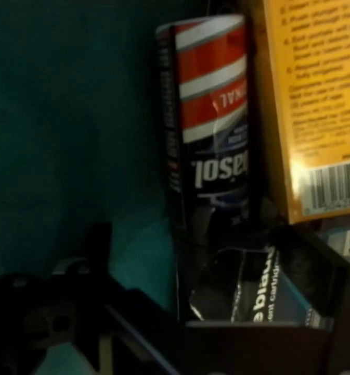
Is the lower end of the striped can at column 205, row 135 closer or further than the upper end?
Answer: Further
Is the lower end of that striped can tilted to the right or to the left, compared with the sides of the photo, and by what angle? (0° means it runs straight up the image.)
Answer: 3 degrees right
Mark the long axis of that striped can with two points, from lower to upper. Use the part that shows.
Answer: column 211, row 243 and column 200, row 18
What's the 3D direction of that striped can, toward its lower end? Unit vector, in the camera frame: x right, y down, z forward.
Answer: x=0.07, y=0.93, z=0.36
